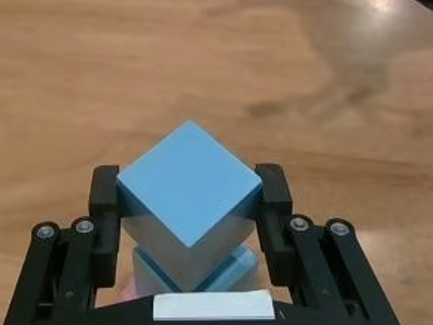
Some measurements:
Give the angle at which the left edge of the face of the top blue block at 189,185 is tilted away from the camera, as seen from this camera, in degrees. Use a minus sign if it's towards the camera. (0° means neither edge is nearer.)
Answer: -3
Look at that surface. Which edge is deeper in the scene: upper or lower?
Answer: the upper edge
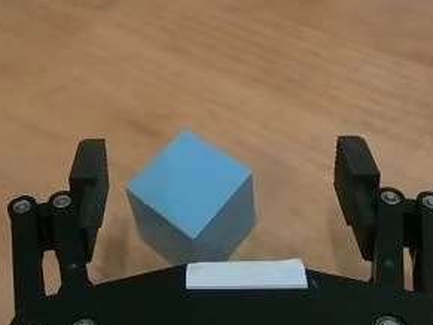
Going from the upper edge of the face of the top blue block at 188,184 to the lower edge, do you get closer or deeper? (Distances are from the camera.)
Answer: closer
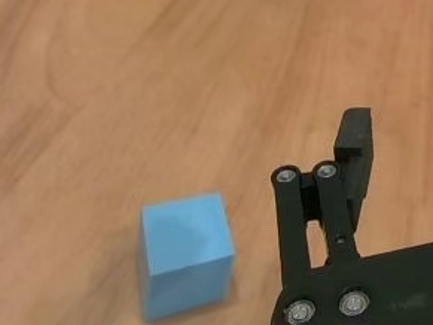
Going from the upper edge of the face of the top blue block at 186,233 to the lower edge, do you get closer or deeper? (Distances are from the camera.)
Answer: closer
